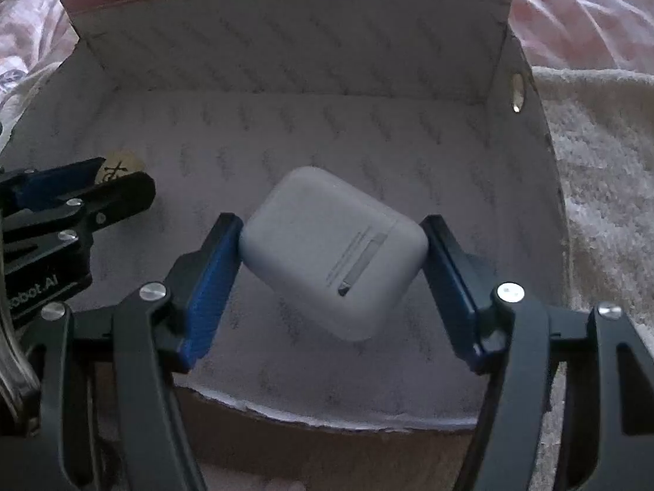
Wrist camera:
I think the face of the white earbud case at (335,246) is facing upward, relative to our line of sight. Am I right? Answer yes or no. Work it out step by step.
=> Normal (right, down, forward): x=-0.19, y=-0.30, z=-0.94
Result: Yes.
